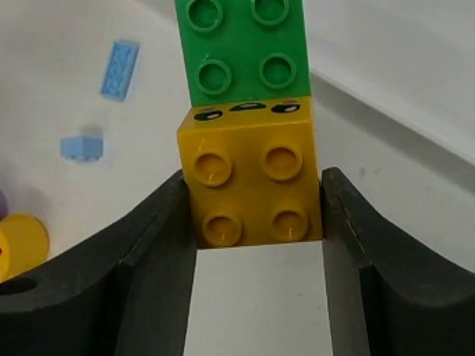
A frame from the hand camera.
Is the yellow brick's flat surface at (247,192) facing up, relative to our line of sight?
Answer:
no
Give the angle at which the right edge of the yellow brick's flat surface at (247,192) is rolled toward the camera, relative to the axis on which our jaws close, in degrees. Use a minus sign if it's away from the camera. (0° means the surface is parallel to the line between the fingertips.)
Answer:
3
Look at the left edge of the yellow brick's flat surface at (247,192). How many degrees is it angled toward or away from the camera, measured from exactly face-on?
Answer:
7 degrees away
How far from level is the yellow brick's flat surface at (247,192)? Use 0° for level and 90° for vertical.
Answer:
31 degrees
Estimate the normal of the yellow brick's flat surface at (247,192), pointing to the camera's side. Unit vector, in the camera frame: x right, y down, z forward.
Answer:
x=-0.12, y=0.34, z=-0.93
